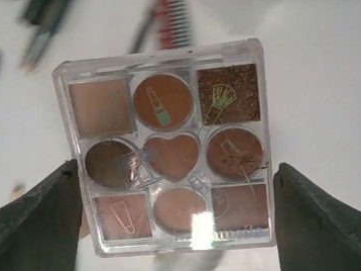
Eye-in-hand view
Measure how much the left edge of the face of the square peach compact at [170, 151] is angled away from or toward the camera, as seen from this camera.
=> 5° away.
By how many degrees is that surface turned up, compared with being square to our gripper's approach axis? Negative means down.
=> 33
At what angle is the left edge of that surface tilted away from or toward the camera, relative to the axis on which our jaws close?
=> 3° away.
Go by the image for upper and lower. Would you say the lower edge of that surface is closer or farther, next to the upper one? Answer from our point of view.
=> Farther.
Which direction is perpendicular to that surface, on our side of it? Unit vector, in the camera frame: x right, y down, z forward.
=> x=-0.06, y=0.35, z=-0.94
